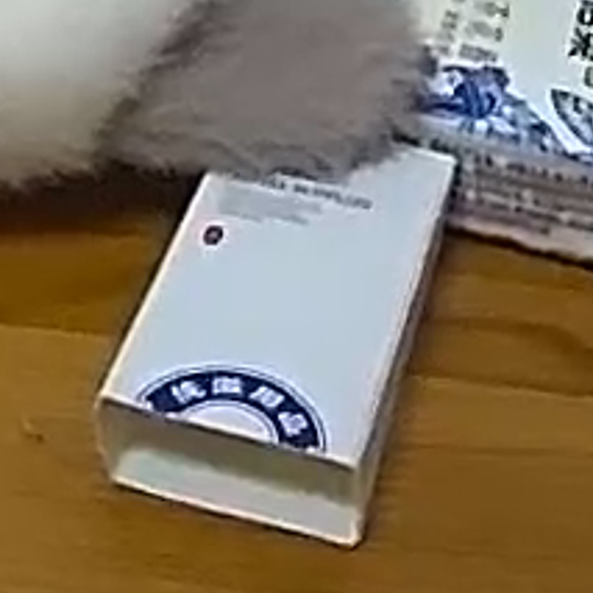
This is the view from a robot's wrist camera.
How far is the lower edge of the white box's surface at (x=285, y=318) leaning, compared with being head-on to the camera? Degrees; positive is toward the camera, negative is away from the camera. 46
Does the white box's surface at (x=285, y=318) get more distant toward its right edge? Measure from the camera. yes
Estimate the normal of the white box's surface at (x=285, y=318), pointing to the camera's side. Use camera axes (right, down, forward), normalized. [0.10, -0.73, -0.68]
